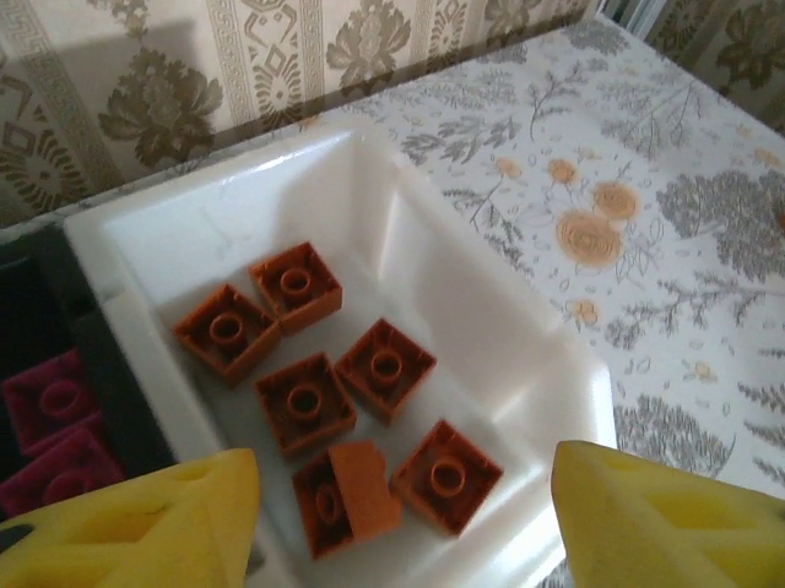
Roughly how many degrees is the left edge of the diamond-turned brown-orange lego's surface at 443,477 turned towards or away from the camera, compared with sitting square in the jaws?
5 deg towards
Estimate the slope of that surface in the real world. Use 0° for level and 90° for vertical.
3 deg
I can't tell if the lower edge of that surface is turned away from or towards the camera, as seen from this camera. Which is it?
towards
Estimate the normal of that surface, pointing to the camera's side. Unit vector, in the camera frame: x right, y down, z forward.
x=0.05, y=-0.54, z=-0.84
